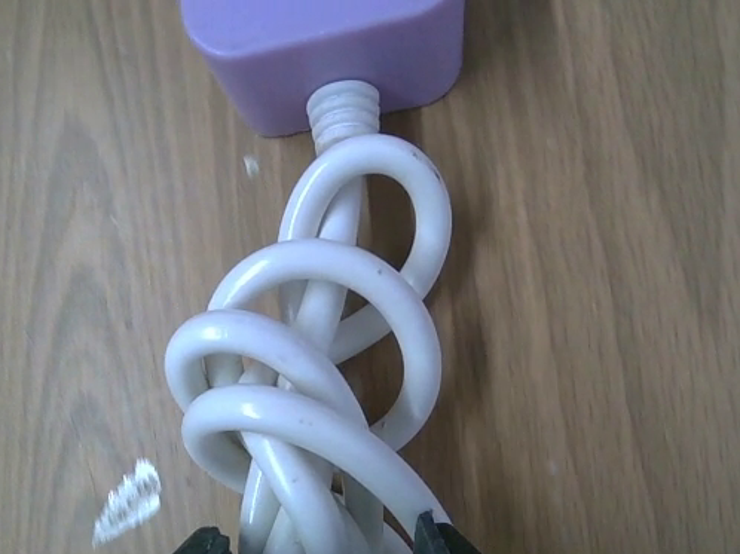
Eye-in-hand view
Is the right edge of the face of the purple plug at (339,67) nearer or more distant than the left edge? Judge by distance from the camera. more distant
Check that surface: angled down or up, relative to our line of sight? down
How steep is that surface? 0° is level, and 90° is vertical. 87°
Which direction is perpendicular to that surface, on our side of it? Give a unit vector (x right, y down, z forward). (0.13, 0.96, -0.23)
